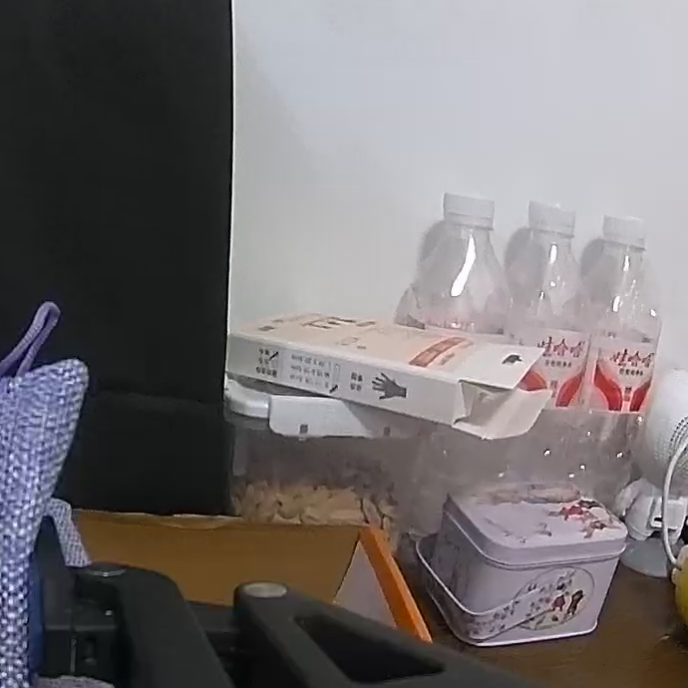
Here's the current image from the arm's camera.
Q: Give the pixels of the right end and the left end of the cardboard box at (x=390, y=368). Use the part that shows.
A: (x=547, y=401) and (x=229, y=337)
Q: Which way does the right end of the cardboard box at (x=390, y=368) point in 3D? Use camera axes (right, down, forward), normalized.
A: x=0.93, y=0.16, z=-0.33
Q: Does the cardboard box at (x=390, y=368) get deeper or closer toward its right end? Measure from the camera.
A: Closer
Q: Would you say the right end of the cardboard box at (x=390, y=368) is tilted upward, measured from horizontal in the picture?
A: Nope
